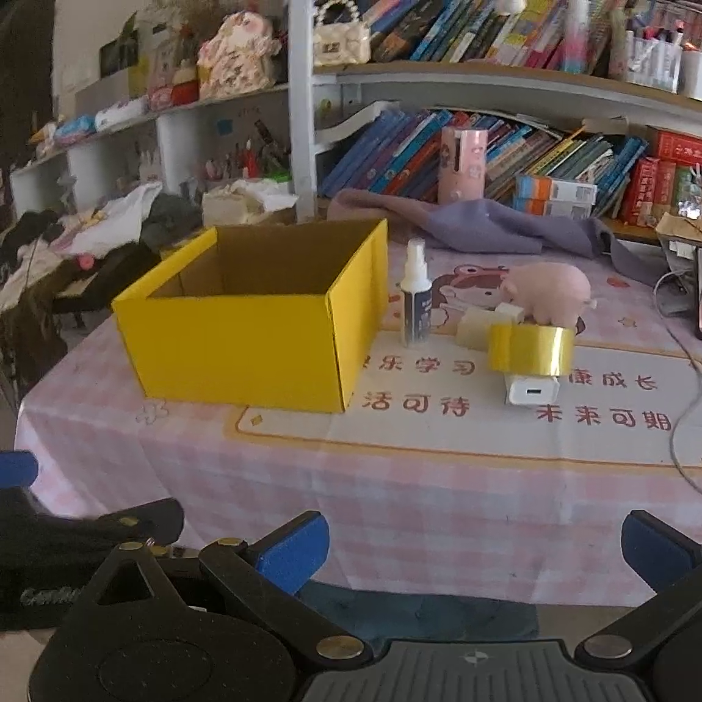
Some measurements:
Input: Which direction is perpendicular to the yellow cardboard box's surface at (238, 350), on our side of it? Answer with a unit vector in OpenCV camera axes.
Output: x=-0.24, y=0.55, z=-0.80
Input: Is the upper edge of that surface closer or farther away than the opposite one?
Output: closer
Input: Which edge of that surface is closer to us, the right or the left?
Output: right
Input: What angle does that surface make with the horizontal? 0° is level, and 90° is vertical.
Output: 89°
